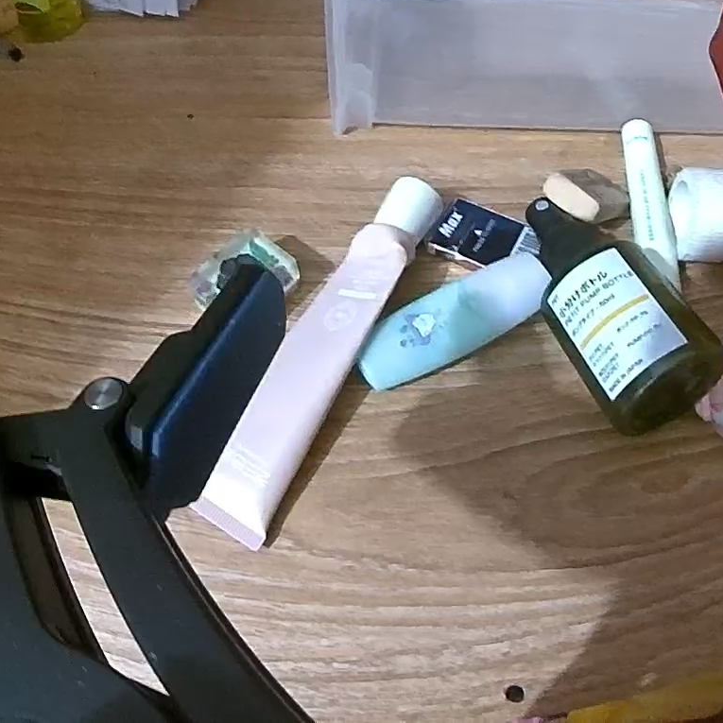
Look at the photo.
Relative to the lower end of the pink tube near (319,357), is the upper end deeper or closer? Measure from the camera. Deeper.
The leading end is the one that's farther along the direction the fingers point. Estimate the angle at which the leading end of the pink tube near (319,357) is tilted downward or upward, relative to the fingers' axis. 26° upward.
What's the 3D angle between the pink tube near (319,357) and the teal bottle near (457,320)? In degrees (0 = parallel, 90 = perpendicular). 34°.
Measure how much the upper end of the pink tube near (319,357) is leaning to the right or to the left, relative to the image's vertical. 30° to the right.
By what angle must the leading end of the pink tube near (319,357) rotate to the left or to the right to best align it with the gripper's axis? Turn it 21° to the left.
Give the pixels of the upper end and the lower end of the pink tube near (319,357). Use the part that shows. (424,181) and (220,531)
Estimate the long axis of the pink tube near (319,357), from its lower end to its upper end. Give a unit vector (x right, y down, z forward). x=0.46, y=-0.84, z=0.27
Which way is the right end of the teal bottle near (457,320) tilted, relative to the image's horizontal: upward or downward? Upward.
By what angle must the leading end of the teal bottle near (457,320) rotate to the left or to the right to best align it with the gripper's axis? Turn it 56° to the left.
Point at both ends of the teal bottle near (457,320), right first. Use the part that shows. (554,263) and (359,373)
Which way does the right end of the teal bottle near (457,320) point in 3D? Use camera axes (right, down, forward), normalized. x=0.87, y=-0.48, z=0.04
